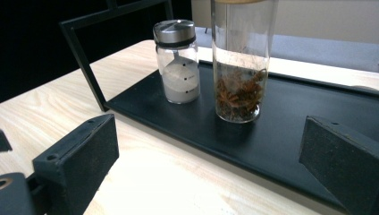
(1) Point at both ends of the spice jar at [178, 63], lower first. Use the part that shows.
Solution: [183, 102] and [172, 20]
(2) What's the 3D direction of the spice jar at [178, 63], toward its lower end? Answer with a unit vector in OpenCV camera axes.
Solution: [0.10, 0.81, 0.58]
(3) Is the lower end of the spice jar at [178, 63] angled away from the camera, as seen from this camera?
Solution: Yes.
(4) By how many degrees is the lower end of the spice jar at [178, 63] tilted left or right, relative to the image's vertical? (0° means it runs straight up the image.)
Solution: Right by 8°.
